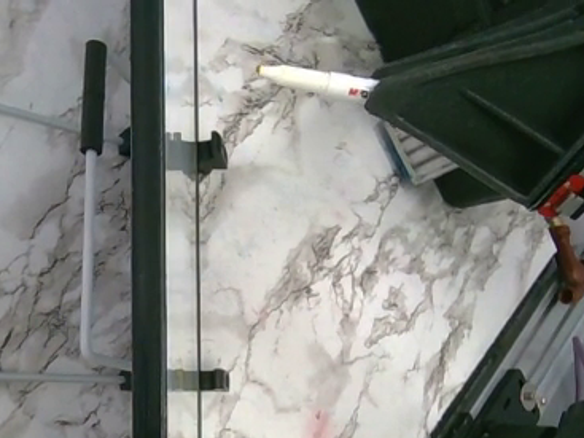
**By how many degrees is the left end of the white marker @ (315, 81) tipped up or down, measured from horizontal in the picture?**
11° up.

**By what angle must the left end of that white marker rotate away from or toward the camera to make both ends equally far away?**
Turn it 2° away from the camera.

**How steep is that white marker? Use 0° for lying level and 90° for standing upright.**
36°.

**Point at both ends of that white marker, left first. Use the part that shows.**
(257, 70) and (374, 92)

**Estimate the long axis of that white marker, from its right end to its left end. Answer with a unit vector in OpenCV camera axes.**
x=-0.98, y=-0.21, z=-0.05

